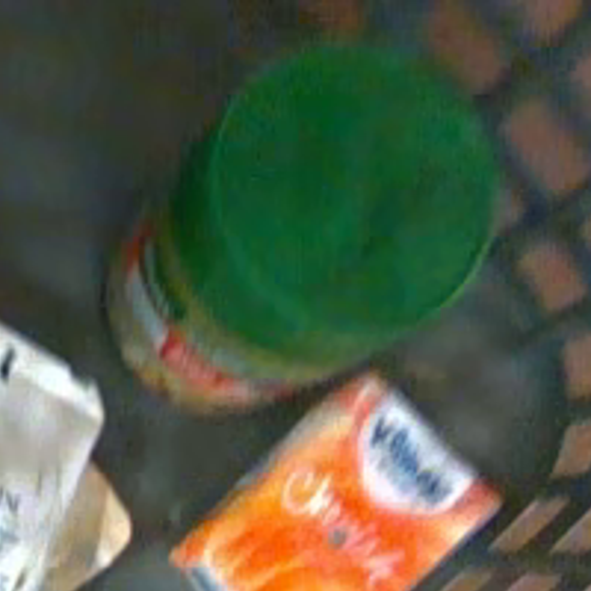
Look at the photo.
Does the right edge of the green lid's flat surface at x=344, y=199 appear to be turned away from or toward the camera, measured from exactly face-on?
away from the camera
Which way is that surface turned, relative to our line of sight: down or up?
up
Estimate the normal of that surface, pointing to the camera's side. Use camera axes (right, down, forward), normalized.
(0.40, -0.29, -0.87)
